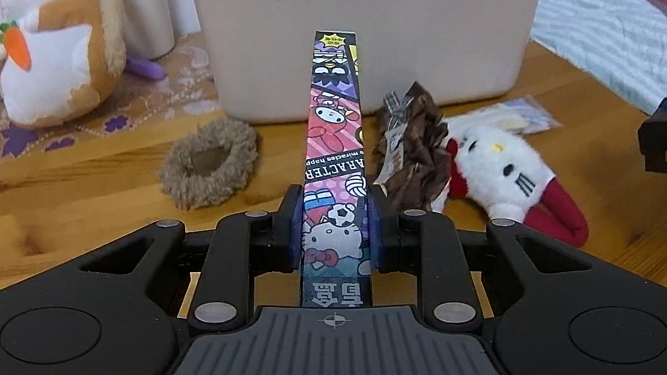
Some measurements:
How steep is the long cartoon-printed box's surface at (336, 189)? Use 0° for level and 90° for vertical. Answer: 7 degrees.
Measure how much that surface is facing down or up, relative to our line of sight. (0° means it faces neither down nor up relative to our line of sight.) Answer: Up by 37 degrees.
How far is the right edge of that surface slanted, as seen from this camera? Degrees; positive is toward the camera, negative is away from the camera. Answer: -2
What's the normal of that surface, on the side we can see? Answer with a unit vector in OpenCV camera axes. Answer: [0.02, -0.61, -0.80]
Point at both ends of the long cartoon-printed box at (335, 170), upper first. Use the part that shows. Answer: (333, 31) and (337, 307)
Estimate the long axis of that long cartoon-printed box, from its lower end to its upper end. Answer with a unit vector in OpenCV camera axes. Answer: [-0.01, -0.80, 0.61]
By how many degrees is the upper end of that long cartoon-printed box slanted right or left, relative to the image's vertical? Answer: Left by 1 degree.
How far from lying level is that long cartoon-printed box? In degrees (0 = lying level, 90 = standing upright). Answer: 6 degrees.
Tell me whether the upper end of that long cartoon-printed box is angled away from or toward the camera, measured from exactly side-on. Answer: Away from the camera.
